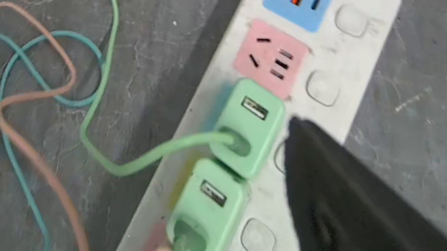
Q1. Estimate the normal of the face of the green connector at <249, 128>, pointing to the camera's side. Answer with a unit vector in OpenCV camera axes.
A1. (-0.07, -0.12, -0.99)

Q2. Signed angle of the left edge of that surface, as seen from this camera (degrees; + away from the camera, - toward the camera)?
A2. 1

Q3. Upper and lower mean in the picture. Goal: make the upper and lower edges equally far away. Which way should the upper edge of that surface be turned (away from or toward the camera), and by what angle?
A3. turn it toward the camera by 7 degrees

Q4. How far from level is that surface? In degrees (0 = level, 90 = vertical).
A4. 3 degrees

